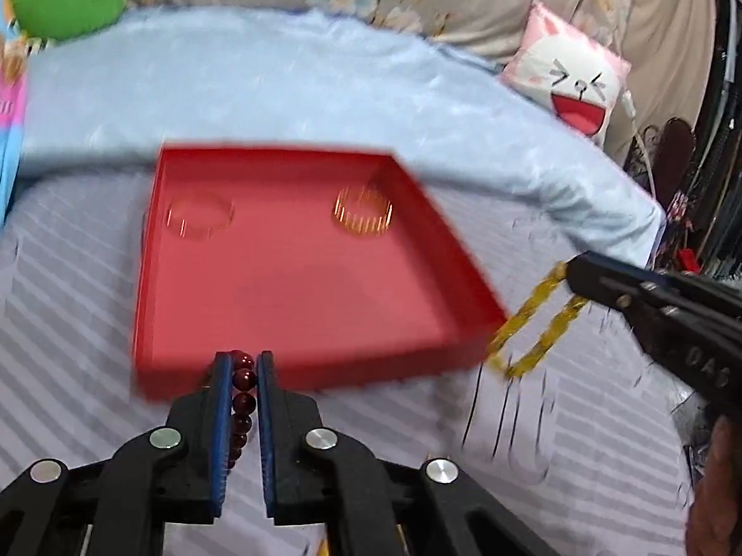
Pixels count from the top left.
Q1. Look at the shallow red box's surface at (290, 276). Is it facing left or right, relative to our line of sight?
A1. Right

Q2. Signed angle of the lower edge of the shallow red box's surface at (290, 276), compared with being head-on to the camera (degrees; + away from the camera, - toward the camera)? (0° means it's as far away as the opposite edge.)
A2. -43

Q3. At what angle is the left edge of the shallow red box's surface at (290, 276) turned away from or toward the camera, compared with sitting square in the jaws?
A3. Toward by 2 degrees

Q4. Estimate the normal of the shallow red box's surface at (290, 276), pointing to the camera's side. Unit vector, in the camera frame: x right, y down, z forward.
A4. x=0.29, y=-0.68, z=-0.68

